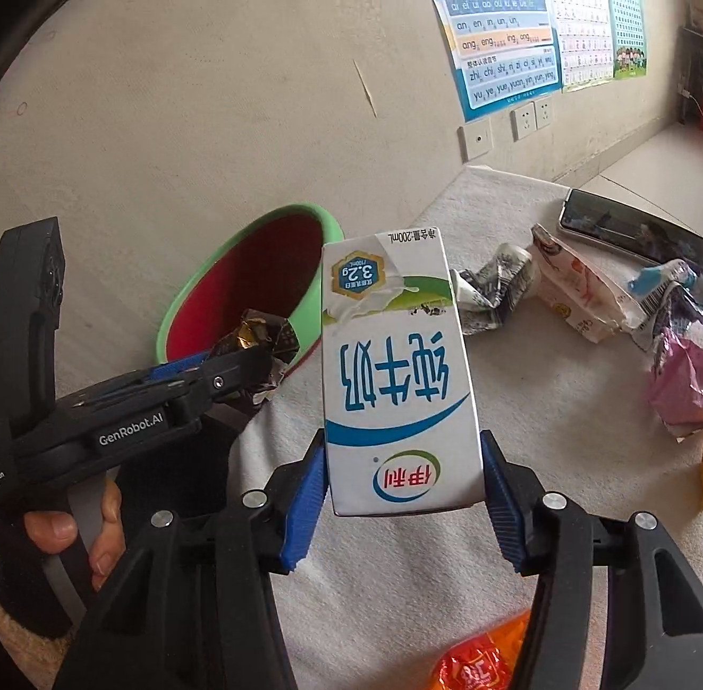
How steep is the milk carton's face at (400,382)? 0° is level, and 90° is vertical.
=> 13 degrees
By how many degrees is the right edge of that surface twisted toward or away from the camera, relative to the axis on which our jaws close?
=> toward by 6 degrees
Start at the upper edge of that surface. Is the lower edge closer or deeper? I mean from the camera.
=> closer
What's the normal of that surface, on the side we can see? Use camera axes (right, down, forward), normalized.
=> x=-0.24, y=-0.37, z=-0.90
